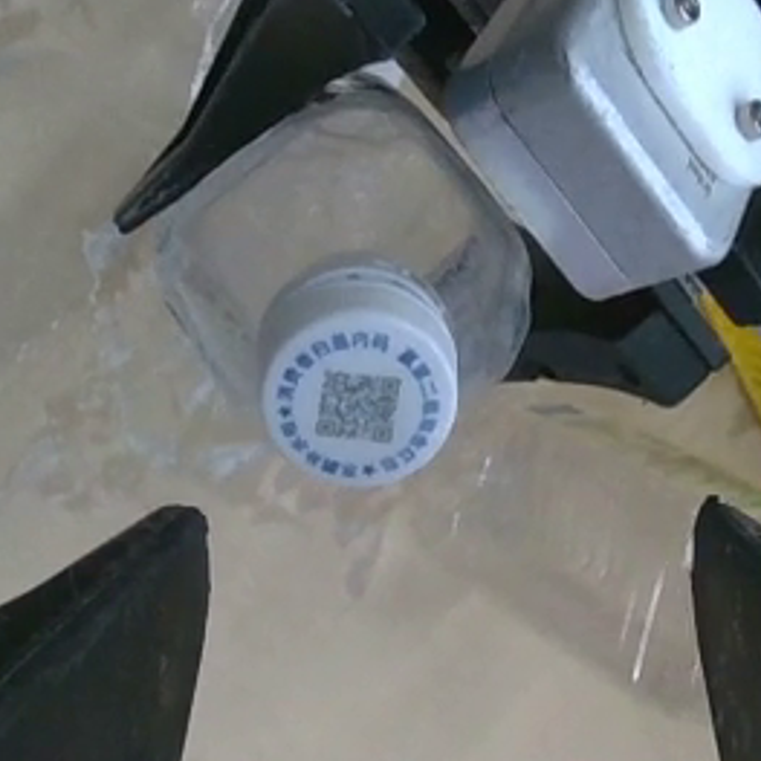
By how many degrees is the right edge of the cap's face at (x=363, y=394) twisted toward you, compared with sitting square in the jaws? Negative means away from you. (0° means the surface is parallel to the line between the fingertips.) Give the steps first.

Normal (right, down, forward): (-0.06, 0.40, -0.92)
Line between the fingertips: (1.00, 0.00, -0.07)
Result: 0

